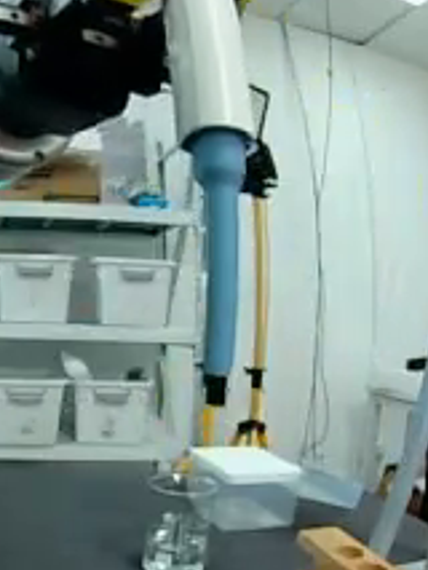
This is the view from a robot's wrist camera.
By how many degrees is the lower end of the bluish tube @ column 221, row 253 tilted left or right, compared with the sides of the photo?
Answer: 0°
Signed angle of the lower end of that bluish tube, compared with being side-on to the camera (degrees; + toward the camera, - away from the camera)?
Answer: 10
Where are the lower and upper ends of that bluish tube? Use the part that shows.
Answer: column 217, row 376 and column 216, row 129
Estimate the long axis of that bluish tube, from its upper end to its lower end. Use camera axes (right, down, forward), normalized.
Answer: x=-0.04, y=0.99, z=-0.11
